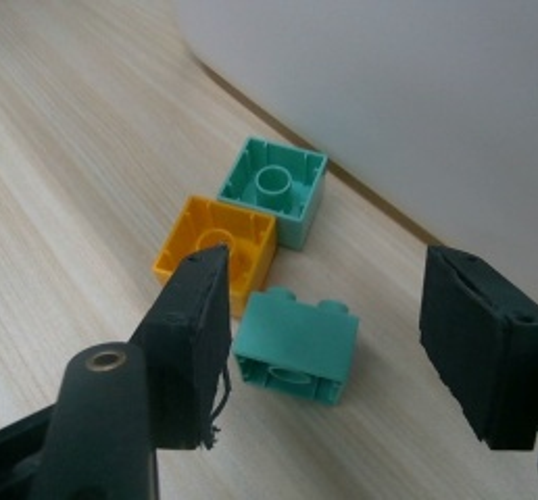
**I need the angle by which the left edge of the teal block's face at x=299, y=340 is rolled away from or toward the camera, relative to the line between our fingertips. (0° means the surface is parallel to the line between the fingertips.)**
0°

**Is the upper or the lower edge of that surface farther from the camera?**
upper

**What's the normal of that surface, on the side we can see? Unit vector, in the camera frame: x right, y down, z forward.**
[-0.03, -0.50, -0.87]

